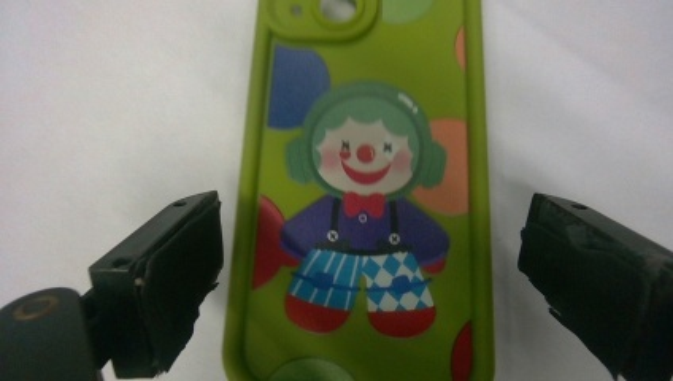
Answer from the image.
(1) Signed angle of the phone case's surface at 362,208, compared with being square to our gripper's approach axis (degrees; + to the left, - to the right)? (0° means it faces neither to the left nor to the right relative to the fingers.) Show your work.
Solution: Normal (right, down, forward): x=-0.03, y=-0.19, z=-0.98
Fingers: x=-0.01, y=-0.30, z=0.96
Result: 3
